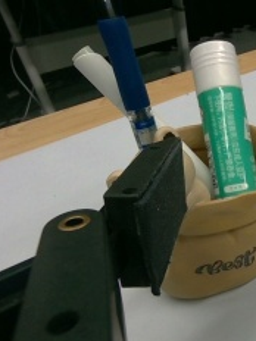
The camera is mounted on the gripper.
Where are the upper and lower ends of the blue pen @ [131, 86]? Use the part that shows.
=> [111, 18] and [149, 146]
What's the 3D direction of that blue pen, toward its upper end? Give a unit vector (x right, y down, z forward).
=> x=-0.29, y=-0.87, z=-0.40
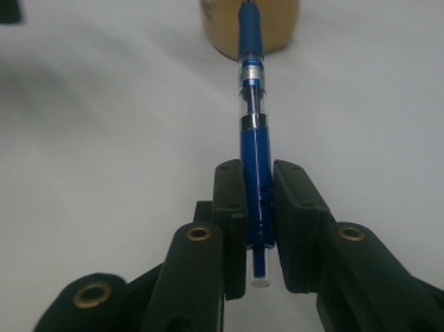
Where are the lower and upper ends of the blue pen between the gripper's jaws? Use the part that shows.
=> [262, 285] and [247, 1]
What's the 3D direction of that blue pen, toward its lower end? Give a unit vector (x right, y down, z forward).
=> x=0.01, y=0.93, z=-0.36
